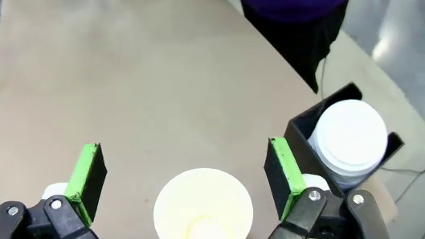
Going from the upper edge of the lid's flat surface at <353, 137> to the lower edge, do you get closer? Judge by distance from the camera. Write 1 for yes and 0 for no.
1

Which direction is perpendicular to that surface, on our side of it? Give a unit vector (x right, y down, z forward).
x=-0.10, y=-0.42, z=-0.90

